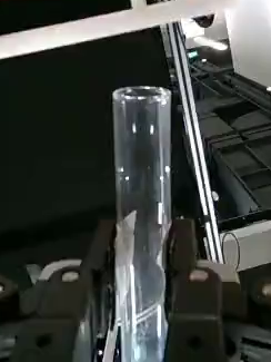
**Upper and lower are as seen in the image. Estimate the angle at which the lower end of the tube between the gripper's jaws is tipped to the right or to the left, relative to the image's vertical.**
left by 1°

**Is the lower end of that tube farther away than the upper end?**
yes

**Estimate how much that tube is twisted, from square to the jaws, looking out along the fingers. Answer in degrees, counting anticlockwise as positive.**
-2

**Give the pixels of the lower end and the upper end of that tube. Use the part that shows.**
(138, 361) and (144, 87)

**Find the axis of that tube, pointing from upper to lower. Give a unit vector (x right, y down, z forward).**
[-0.01, 0.96, 0.29]

